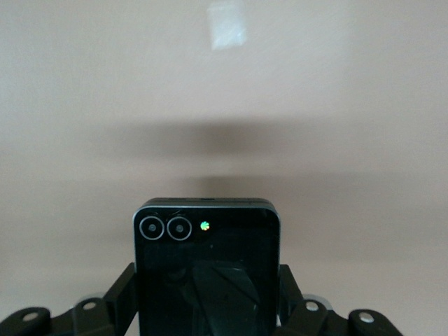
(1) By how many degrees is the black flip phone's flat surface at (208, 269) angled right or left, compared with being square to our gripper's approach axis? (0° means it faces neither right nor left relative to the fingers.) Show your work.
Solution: Normal (right, down, forward): [-0.03, 0.09, -1.00]
Fingers: [0.01, -0.08, 1.00]
Result: 1 degree left
